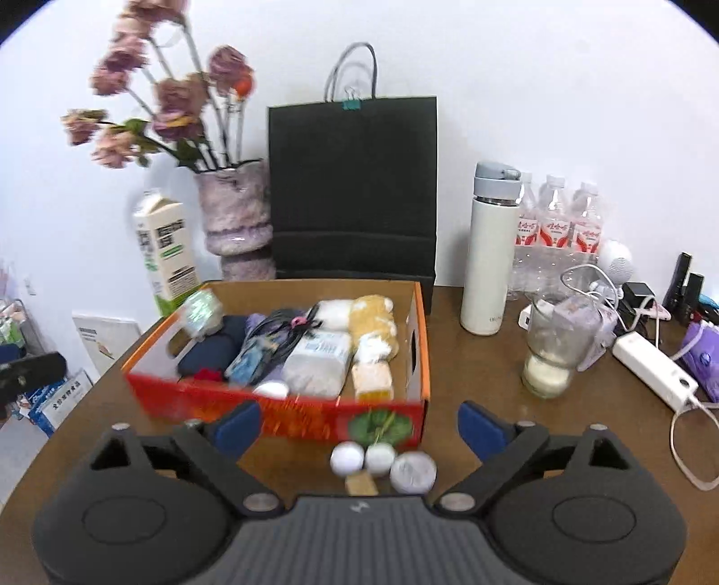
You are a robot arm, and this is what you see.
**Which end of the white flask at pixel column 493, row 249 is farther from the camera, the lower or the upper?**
the lower end

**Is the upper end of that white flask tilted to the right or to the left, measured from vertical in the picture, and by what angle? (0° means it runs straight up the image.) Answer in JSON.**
{"direction": "right", "degrees": 7}

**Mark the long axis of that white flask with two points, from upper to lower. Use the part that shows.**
column 500, row 162 and column 480, row 336

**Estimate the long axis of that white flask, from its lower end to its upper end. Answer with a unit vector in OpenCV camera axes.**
x=-0.04, y=-0.90, z=-0.43

